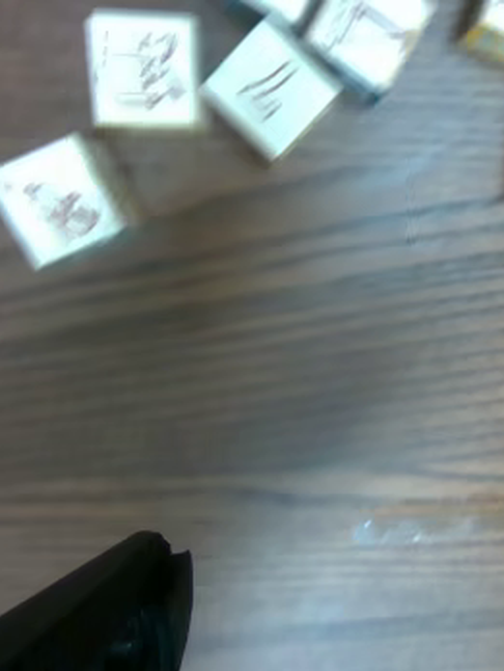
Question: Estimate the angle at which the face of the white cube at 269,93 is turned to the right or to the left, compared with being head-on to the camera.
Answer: 3 degrees to the left.

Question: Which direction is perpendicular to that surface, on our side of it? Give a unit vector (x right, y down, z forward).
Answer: [-0.08, 0.25, -0.96]

